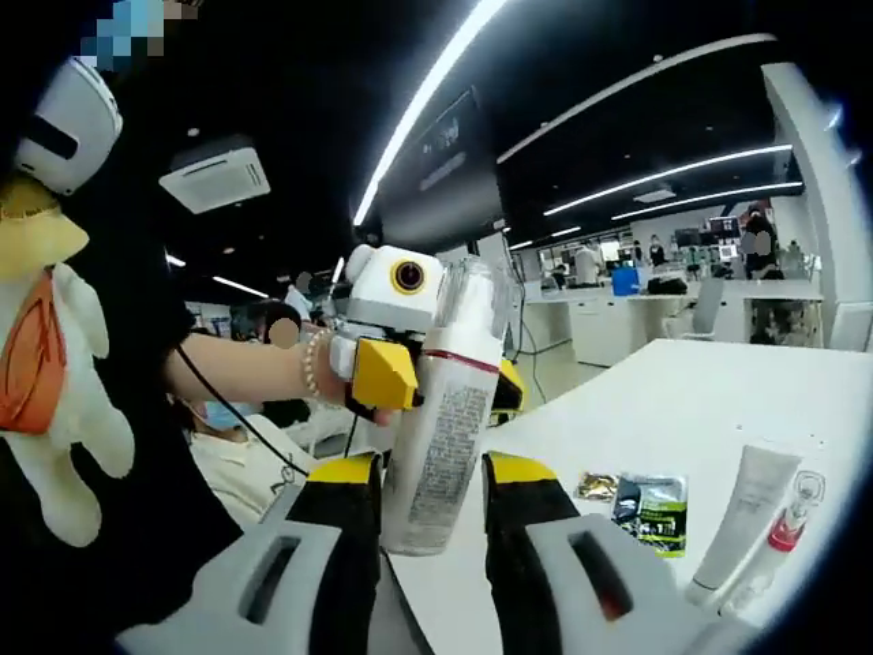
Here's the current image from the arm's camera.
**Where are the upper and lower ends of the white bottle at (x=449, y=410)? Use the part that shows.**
(x=484, y=260) and (x=406, y=556)

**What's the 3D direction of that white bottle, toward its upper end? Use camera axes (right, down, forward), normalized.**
[0.25, -0.95, 0.17]

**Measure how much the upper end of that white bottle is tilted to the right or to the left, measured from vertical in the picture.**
15° right

